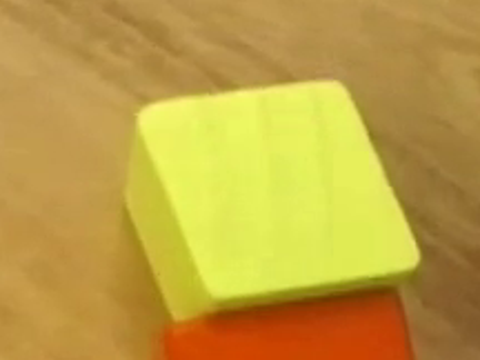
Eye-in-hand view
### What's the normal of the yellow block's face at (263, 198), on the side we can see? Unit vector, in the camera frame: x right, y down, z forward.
(0.09, -0.34, -0.94)

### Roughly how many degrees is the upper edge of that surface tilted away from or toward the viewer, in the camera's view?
19° away.

